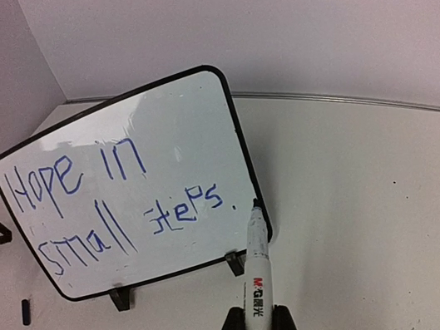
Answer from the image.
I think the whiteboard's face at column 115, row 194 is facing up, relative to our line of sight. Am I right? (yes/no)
no

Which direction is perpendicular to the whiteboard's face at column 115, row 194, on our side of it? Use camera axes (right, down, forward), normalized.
x=-0.02, y=0.29, z=-0.96

